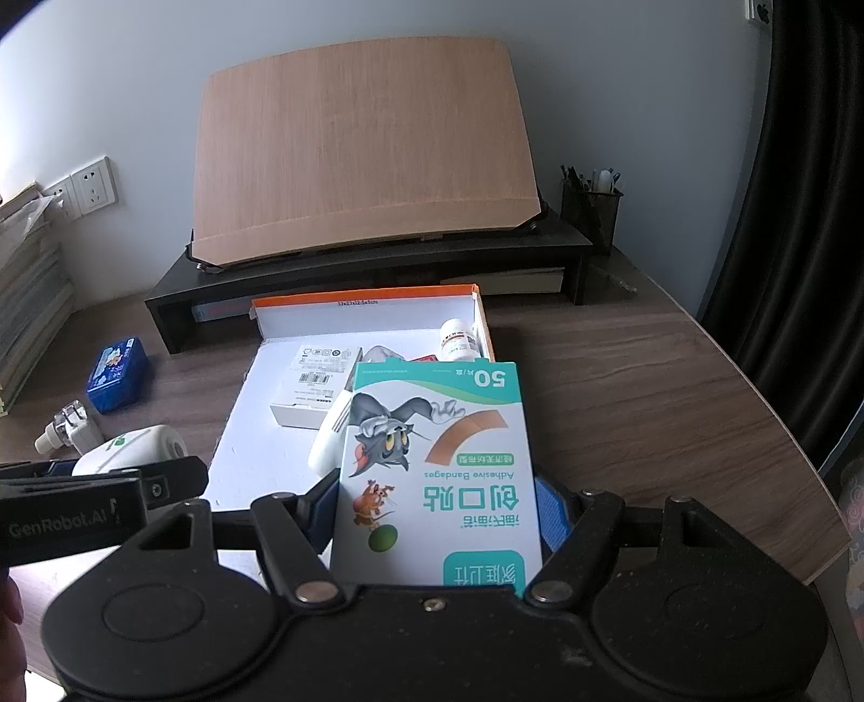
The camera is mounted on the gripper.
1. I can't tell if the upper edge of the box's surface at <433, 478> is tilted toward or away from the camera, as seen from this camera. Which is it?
Away.
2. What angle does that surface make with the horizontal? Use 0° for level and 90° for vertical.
9°.
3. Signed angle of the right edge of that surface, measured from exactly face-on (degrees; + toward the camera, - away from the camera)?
0
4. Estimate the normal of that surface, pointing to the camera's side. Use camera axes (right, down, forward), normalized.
[-0.01, -0.68, -0.73]
